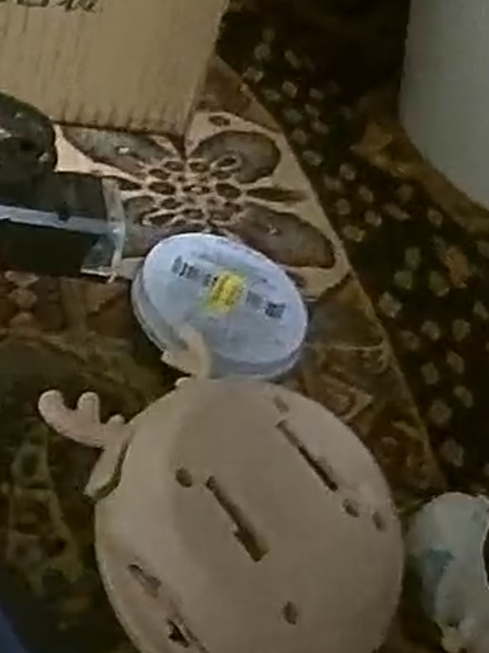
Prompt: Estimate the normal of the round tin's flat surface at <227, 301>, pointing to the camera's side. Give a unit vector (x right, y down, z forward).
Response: (0.36, -0.69, -0.63)

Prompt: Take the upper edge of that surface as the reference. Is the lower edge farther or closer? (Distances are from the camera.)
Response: Closer

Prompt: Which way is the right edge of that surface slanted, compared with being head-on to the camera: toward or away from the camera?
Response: Away

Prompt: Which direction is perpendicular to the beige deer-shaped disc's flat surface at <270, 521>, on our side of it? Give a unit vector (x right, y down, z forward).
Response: (0.40, -0.65, -0.65)

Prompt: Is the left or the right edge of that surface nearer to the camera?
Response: Left

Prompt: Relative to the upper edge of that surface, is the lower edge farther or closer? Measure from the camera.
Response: Closer

